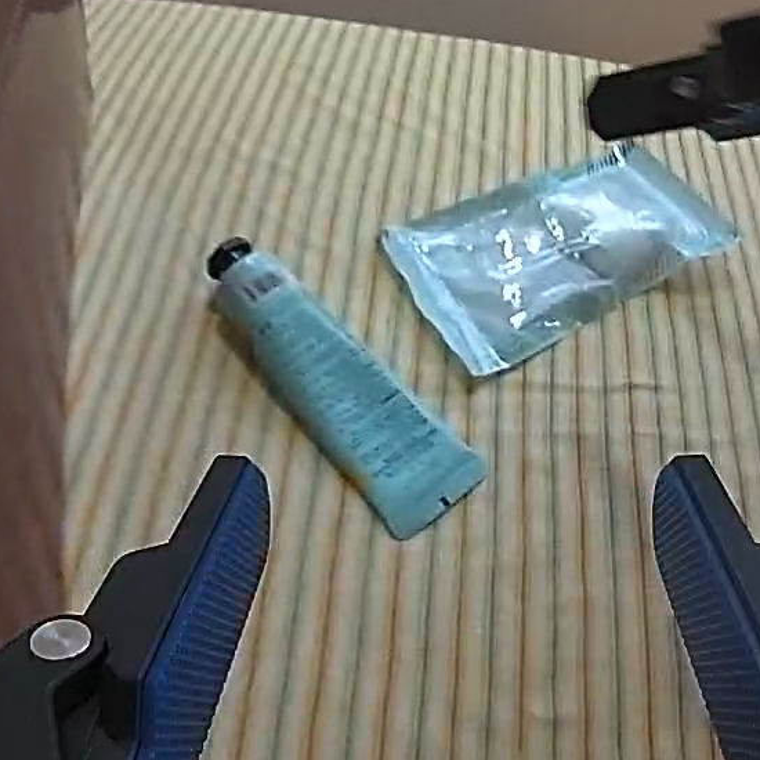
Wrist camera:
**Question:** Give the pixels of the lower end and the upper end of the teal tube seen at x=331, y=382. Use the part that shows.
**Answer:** x=450, y=510 and x=216, y=249

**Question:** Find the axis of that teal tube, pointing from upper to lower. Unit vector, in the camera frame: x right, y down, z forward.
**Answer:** (0.67, 0.72, -0.19)

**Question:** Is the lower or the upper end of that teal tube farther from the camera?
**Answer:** upper

